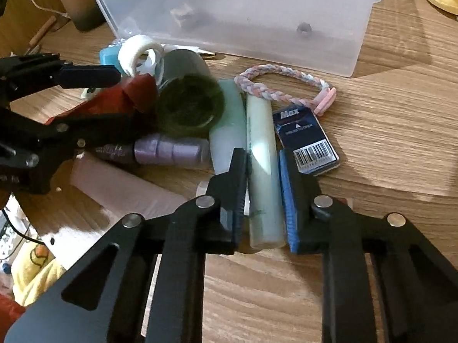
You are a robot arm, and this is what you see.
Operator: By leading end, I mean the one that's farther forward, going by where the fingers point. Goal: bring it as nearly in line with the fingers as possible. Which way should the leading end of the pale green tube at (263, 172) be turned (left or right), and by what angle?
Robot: turn it 3° right
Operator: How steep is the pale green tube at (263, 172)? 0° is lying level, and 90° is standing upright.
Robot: 10°
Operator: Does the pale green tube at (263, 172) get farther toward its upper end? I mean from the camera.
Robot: yes
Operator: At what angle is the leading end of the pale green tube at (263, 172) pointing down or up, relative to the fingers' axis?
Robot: 26° up
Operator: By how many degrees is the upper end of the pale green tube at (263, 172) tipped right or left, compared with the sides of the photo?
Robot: 4° left
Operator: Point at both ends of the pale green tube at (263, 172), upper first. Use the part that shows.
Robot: (258, 94) and (268, 248)
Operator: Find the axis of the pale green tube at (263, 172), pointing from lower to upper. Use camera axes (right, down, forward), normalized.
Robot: x=0.04, y=-0.86, z=0.51
